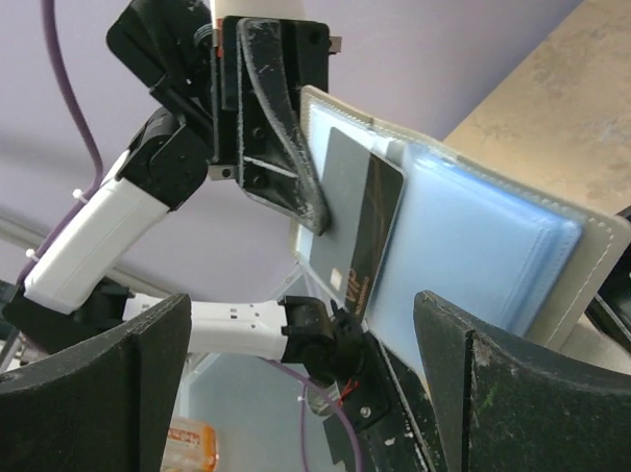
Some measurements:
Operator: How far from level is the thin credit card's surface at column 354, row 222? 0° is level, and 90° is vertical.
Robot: 38°
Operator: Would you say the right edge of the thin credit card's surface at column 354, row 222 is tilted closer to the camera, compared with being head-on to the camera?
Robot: yes
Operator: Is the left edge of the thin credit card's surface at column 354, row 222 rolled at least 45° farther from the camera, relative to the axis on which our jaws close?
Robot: yes
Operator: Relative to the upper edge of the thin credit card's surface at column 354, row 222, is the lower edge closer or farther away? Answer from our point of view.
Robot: farther away
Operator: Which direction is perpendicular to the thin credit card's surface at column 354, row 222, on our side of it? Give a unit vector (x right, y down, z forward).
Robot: x=-0.86, y=0.16, z=-0.48
